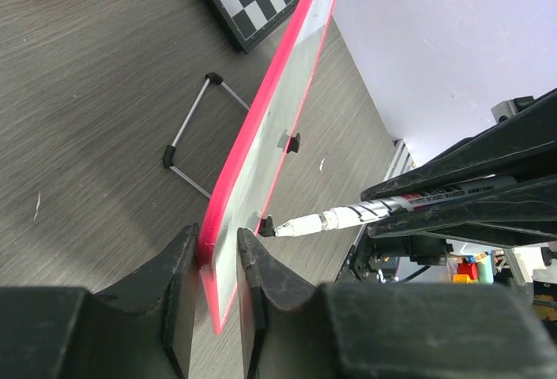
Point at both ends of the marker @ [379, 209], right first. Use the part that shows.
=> [514, 178] and [273, 233]
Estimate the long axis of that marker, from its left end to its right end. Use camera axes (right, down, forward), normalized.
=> [0.97, -0.23, 0.13]
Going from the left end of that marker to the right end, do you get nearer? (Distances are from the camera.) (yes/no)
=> no
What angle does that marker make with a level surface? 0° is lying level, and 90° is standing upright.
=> 42°
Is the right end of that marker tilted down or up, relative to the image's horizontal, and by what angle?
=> 13° up
